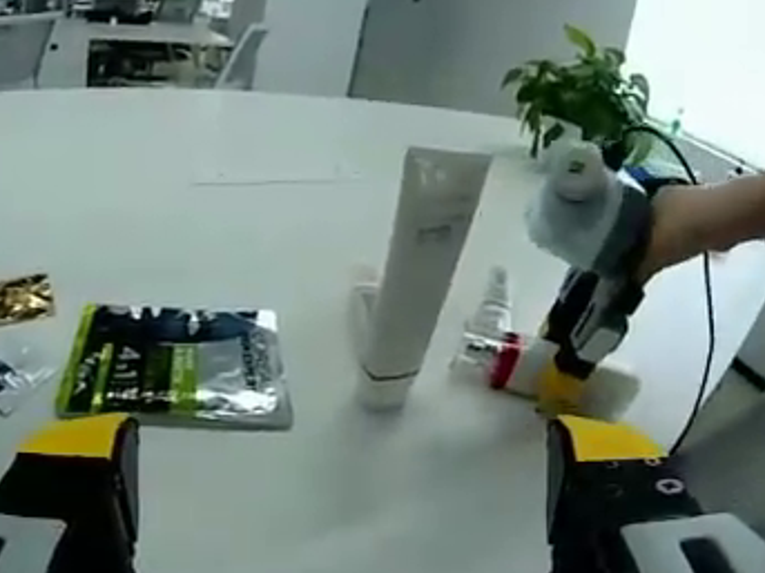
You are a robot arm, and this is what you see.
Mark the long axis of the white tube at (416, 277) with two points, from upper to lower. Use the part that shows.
(455, 145) and (372, 408)
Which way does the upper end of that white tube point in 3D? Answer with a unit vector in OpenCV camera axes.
x=0.23, y=-0.83, z=-0.50
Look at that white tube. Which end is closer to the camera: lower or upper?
the upper end
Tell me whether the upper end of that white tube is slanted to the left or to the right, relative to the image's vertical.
to the right
